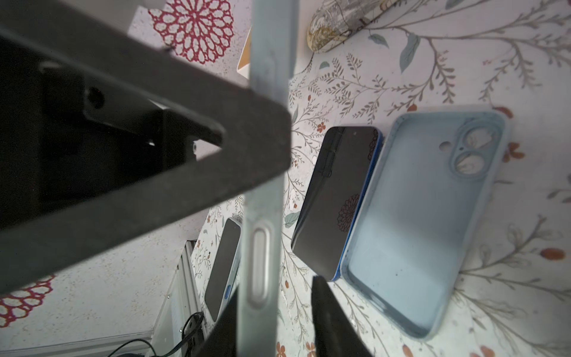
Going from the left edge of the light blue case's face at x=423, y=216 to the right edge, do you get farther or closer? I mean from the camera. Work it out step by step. Normal (right, down, forward): (-0.76, -0.27, -0.60)
Result: Closer.
